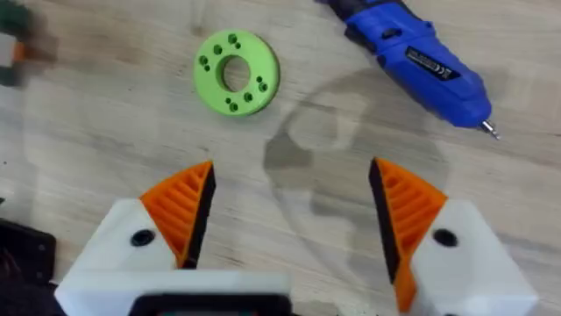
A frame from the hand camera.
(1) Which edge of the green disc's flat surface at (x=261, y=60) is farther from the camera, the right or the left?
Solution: Left
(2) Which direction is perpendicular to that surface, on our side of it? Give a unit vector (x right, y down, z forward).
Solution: [-0.17, 0.18, -0.97]
